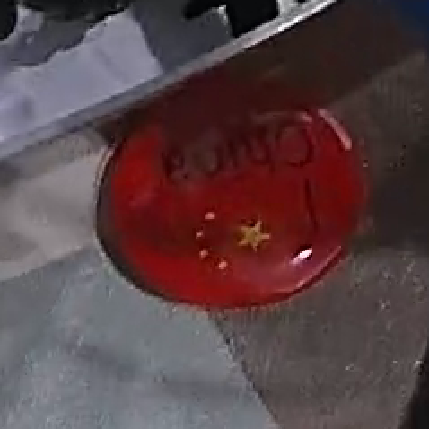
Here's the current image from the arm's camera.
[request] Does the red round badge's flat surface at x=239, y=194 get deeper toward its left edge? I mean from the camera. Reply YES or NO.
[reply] NO
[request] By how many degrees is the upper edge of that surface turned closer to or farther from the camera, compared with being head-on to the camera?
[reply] farther from the camera by 4 deg
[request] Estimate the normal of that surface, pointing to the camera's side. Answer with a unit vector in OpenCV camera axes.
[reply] x=0.24, y=-0.05, z=-0.97
